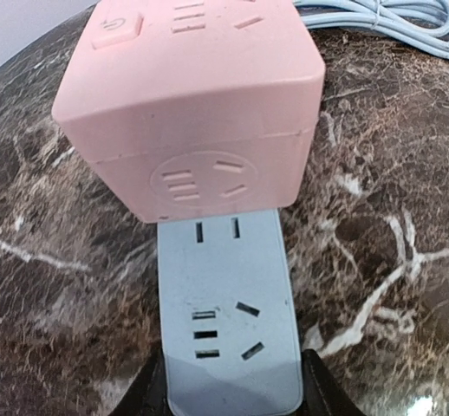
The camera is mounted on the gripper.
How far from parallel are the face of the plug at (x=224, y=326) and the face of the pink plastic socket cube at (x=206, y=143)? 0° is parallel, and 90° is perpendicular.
87°
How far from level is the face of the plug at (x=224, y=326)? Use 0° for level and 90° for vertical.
1°
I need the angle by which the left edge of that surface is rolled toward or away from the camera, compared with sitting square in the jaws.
Away from the camera by 3°
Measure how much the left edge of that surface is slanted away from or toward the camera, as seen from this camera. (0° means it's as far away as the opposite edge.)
Away from the camera by 6°
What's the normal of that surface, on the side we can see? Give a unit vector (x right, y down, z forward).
x=-0.10, y=-0.40, z=-0.91
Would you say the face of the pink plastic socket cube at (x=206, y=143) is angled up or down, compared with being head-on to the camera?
Down
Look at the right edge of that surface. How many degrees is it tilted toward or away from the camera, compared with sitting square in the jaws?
Away from the camera by 5°
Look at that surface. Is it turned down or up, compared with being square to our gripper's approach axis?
Down
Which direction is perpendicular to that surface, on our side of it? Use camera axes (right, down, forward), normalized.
x=0.08, y=0.89, z=-0.46
